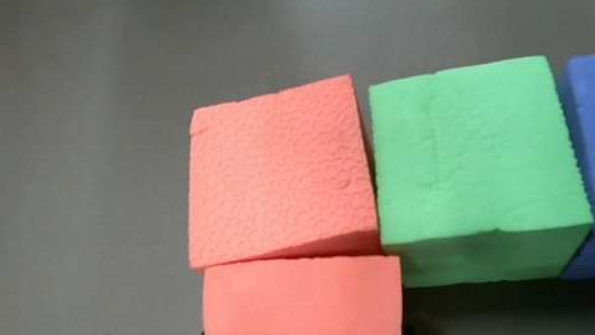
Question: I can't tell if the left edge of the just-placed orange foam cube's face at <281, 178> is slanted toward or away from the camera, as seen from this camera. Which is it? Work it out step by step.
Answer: Normal (right, down, forward): (-0.25, -0.45, -0.86)
Result: away

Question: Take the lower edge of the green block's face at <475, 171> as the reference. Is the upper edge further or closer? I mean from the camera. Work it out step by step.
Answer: Normal (right, down, forward): (-0.27, -0.44, -0.86)
Result: further

